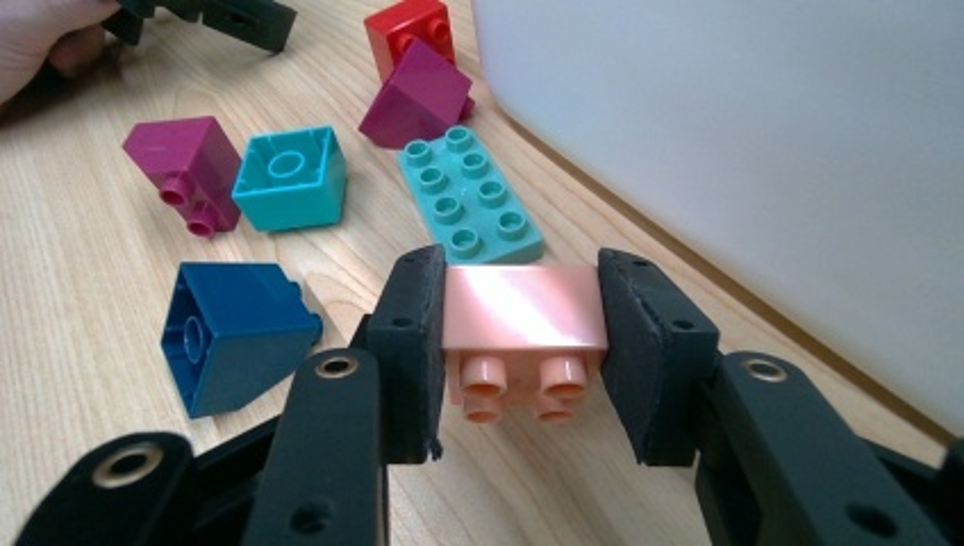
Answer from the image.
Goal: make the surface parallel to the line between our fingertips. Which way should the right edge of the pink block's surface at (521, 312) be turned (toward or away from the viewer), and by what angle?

Turn it 2 deg toward the viewer.

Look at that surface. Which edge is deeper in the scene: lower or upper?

The upper edge.

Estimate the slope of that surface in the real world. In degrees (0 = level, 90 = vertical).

9 deg.

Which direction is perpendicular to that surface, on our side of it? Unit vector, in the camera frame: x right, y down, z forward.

(0.04, -0.59, -0.81)

